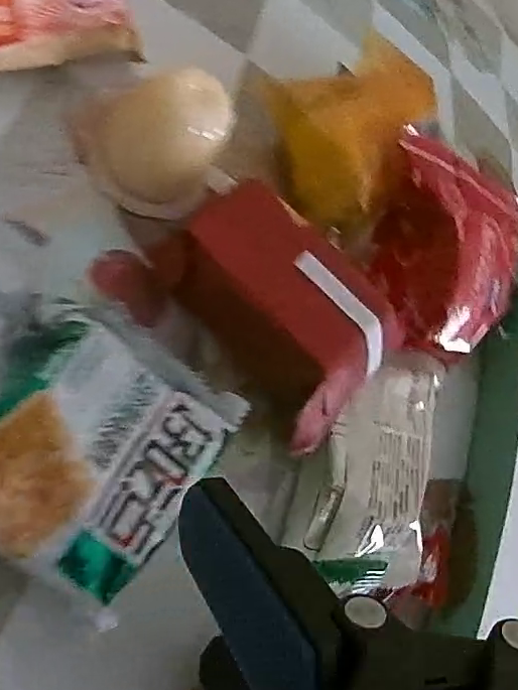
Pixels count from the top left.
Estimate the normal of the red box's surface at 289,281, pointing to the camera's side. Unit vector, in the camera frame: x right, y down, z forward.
[0.44, -0.41, -0.80]
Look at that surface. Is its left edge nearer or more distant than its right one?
Nearer
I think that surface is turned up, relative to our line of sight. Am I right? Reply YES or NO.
YES
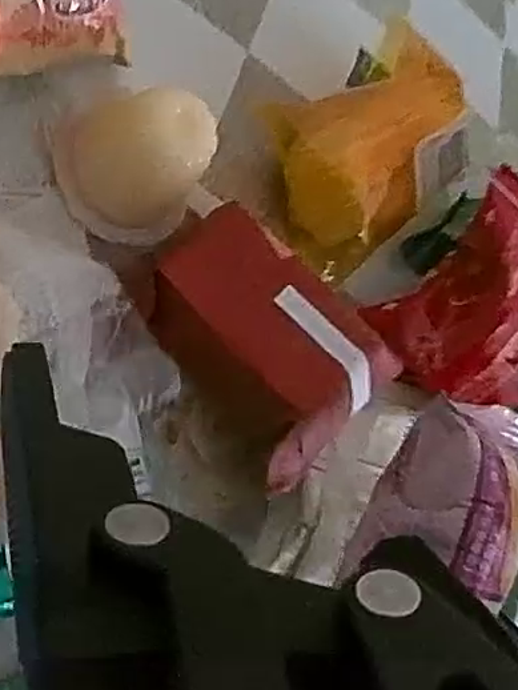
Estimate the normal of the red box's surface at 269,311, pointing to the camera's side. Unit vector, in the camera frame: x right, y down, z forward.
[0.42, -0.40, -0.81]
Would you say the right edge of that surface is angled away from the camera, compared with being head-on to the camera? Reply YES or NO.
YES
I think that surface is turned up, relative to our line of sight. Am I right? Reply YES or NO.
YES
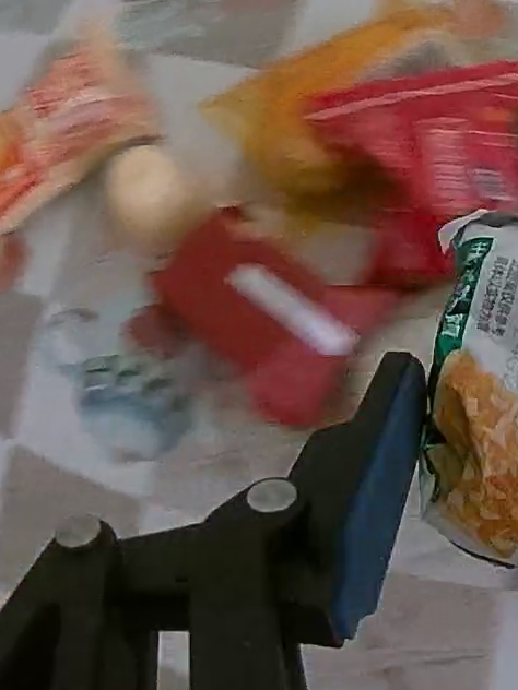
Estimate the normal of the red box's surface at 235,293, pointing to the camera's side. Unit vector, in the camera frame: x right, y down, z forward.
[-0.44, -0.38, -0.81]
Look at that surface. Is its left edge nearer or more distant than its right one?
More distant
